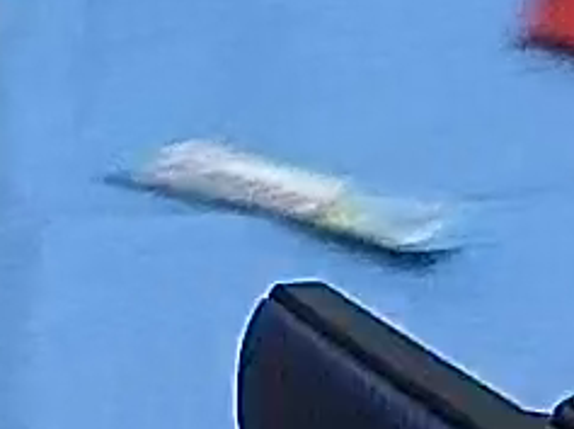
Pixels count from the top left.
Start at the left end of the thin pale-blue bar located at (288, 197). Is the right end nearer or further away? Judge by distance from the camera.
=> Nearer
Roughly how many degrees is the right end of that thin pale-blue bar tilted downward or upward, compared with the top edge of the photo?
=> Downward by 16 deg
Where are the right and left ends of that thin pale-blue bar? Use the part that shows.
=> (457, 244) and (118, 148)
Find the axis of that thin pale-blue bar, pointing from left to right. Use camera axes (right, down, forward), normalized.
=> x=0.90, y=0.27, z=-0.33
